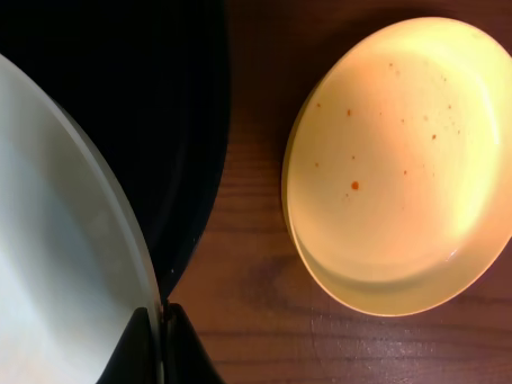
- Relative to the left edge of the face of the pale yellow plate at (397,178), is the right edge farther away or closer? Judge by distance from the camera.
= farther away
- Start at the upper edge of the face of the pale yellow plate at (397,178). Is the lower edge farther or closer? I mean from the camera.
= farther
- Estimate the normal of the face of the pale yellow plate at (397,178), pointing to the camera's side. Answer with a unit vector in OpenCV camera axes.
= (0.46, 0.13, -0.88)
